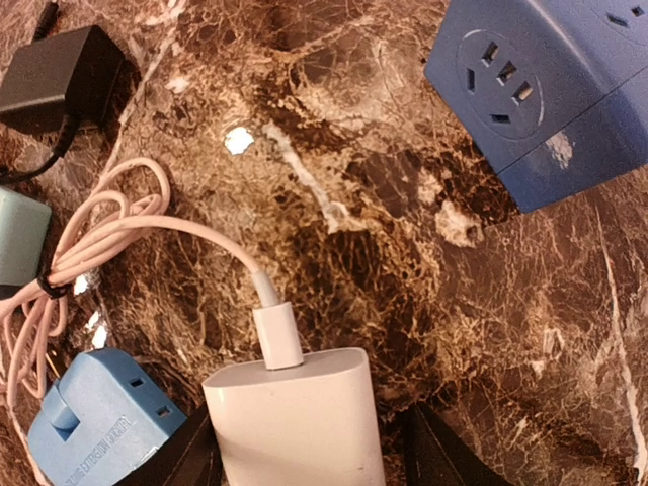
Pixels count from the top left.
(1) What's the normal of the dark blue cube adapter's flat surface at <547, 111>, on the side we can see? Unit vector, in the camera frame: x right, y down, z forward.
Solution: [-0.86, 0.51, -0.04]
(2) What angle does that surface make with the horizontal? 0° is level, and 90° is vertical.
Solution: 90°
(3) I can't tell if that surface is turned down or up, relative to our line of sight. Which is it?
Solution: down
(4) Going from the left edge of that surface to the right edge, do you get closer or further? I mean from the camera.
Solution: closer
